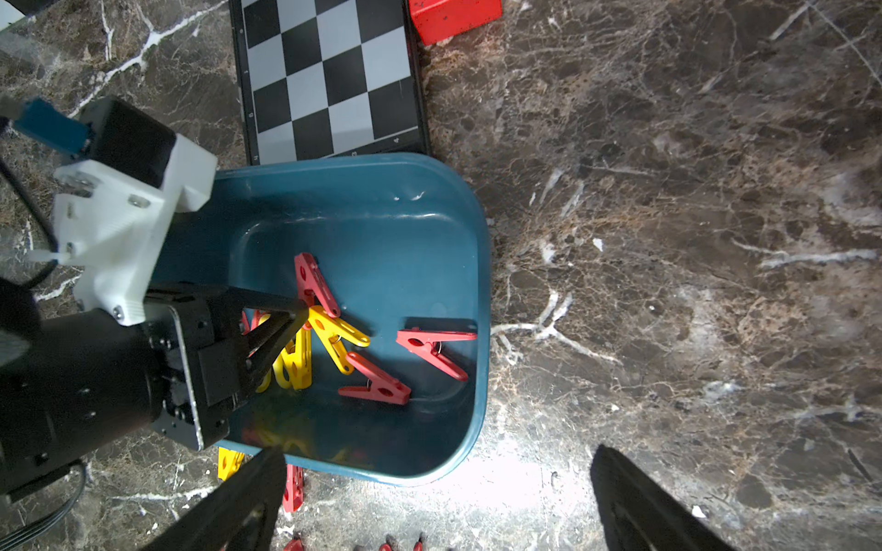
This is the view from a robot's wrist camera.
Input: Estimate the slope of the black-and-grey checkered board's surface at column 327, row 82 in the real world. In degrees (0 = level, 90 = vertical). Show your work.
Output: Normal (right, down, forward): x=-0.26, y=-0.02, z=-0.96
Up: x=-0.26, y=-0.03, z=-0.96
Result: 0°.
